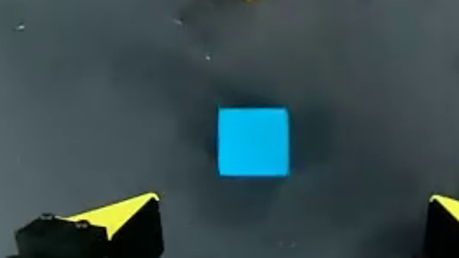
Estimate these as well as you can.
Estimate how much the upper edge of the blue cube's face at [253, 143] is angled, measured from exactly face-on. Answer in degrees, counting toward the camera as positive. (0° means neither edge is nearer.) -2
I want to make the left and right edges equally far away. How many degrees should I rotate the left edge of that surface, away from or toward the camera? turn it 2 degrees toward the camera
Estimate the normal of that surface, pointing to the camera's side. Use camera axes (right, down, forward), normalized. (-0.11, -0.08, -0.99)
